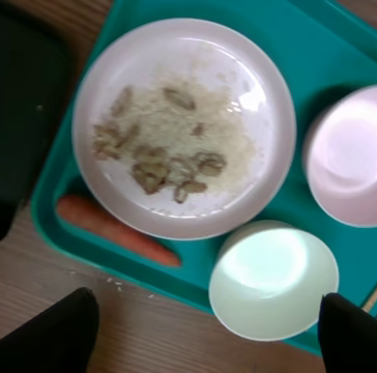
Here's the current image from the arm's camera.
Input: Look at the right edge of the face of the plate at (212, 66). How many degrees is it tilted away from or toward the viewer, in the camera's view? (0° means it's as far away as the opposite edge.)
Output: 7 deg away
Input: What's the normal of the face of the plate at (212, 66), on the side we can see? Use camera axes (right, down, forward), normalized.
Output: (0.05, 0.28, -0.96)
